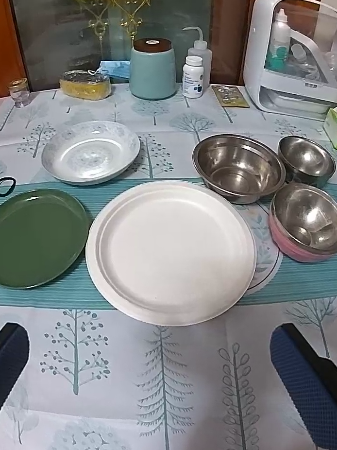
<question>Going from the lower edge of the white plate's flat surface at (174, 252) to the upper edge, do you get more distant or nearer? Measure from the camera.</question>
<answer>more distant</answer>
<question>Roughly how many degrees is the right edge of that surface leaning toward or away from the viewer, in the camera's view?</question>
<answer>4° away</answer>
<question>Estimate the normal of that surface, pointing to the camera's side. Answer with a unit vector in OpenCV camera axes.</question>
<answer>x=0.03, y=-0.62, z=-0.79</answer>
